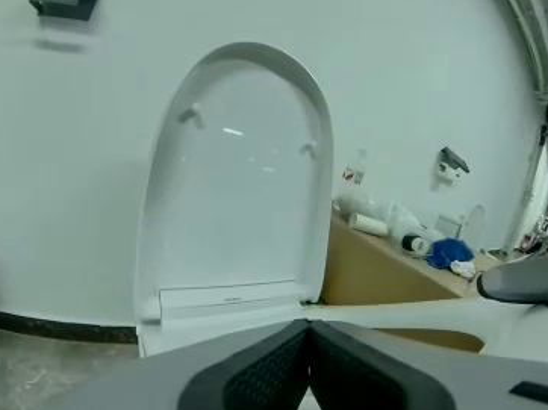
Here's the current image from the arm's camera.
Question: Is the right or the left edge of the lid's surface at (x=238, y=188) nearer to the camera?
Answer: The left edge

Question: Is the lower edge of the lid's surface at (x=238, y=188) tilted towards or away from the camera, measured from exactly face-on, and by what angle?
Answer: Away from the camera by 4°

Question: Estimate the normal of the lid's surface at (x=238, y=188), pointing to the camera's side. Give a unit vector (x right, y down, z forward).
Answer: x=0.46, y=0.13, z=-0.88

